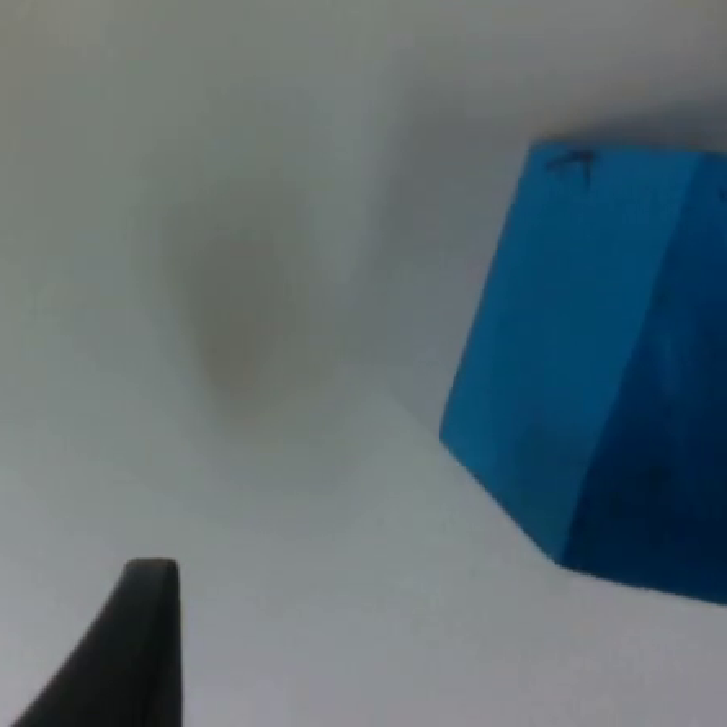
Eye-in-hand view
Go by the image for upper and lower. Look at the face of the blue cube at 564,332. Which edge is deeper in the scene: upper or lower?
upper
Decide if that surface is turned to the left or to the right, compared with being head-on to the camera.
left
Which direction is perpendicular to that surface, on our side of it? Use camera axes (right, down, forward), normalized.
[-0.93, -0.23, -0.28]
